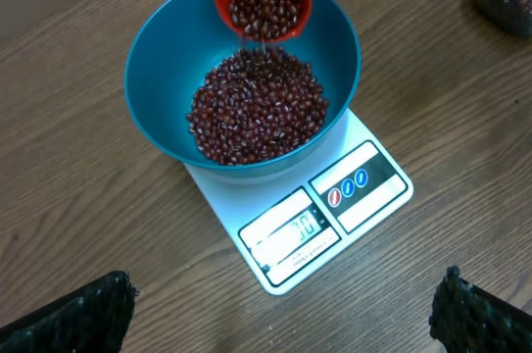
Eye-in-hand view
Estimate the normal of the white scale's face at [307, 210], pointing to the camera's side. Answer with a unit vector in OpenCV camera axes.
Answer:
[-0.09, -0.25, -0.96]
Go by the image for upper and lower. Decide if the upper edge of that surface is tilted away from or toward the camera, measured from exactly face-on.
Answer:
away
